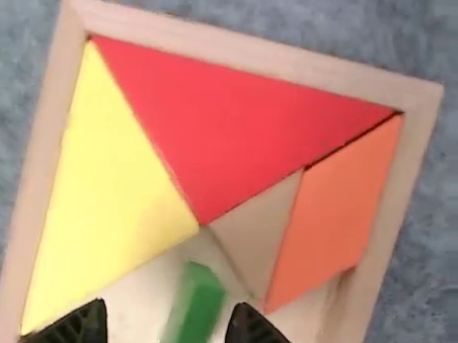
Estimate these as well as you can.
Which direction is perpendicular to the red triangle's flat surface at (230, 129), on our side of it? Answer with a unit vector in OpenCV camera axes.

[0.15, -0.06, -0.99]

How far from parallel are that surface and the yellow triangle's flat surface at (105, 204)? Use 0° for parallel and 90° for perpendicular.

3°

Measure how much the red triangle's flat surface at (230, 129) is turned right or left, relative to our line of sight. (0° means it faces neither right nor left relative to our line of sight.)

right by 8°

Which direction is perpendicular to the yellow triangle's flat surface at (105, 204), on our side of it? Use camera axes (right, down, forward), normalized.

[0.15, -0.01, -0.99]

